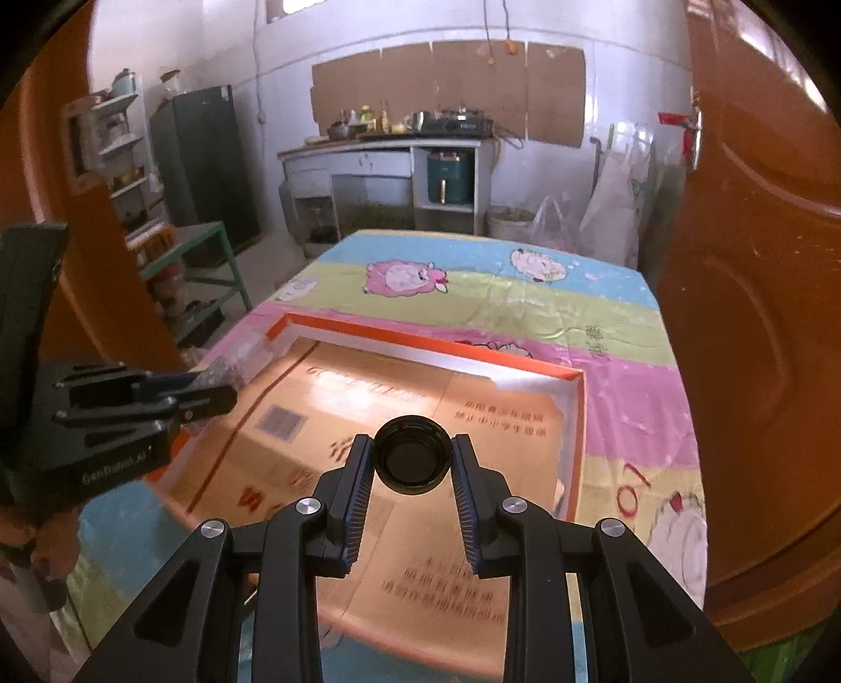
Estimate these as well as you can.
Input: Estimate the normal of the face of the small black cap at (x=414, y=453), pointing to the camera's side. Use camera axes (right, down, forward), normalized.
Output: x=-0.07, y=-0.31, z=-0.95
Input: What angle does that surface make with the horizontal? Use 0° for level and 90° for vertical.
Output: 33°
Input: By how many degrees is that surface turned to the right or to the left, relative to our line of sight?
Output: 5° to the left
